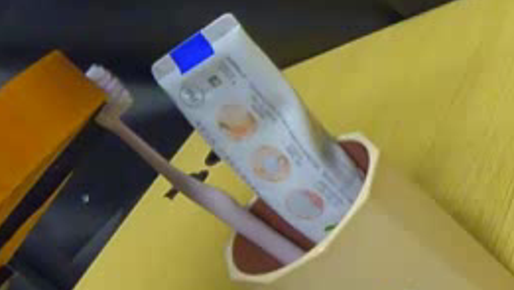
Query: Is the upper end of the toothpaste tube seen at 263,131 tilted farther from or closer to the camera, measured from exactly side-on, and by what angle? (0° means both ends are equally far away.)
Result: closer by 13°
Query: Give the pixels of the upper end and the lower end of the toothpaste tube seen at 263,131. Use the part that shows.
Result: 187,38 and 345,221
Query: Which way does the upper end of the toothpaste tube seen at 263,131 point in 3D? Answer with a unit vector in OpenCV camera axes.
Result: [-0.60, -0.76, -0.23]
